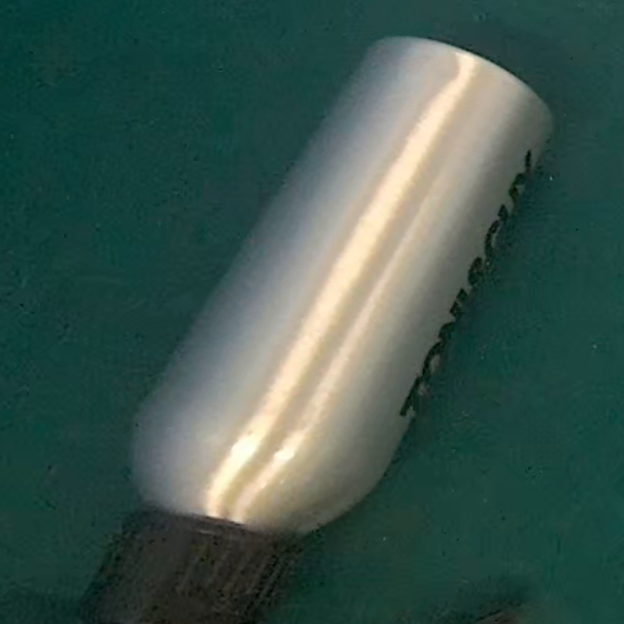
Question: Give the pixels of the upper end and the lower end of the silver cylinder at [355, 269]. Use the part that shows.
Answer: [469, 53] and [224, 523]

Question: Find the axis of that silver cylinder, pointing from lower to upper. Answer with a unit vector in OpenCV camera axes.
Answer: x=0.37, y=-0.91, z=0.17

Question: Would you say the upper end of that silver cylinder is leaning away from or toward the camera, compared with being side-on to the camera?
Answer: Away from the camera

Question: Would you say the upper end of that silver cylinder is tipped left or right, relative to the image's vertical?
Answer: Right

